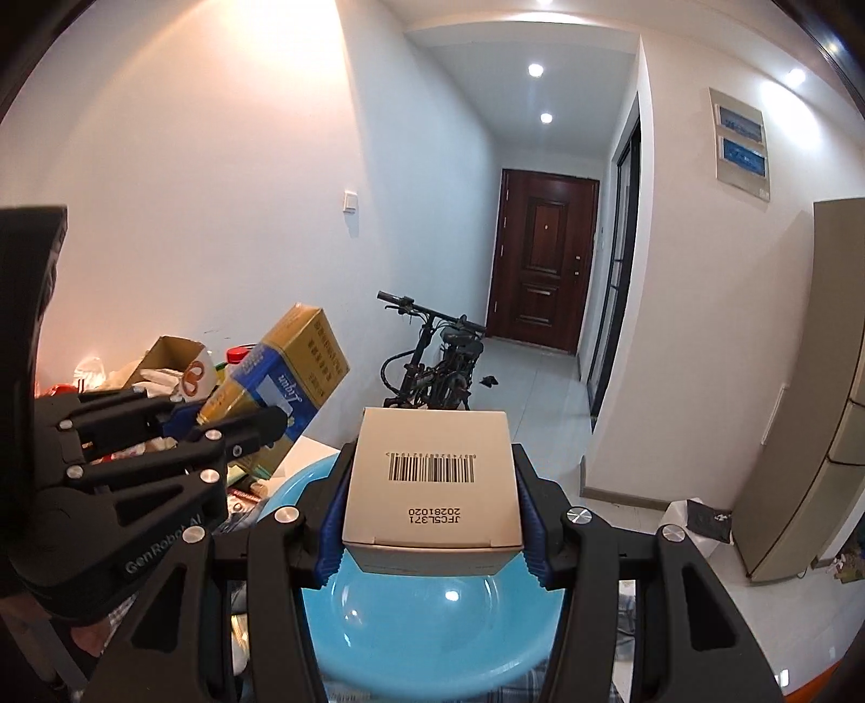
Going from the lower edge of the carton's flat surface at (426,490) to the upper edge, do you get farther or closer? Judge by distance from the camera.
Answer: farther
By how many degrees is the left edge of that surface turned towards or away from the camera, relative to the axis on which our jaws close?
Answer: towards the camera by 1°
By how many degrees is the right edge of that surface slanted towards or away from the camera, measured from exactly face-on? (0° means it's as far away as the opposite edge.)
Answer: away from the camera by 1°
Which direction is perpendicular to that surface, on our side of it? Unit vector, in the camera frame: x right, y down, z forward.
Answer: [0.03, -0.74, -0.67]
